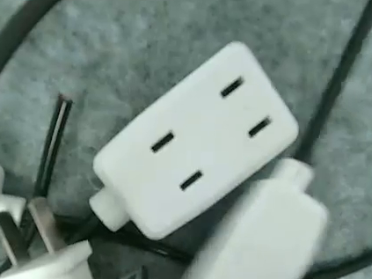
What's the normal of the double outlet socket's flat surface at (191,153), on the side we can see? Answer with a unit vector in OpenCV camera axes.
x=0.06, y=0.05, z=-1.00
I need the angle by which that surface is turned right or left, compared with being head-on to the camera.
4° right
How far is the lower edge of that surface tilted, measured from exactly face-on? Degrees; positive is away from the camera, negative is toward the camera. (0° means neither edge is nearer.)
5
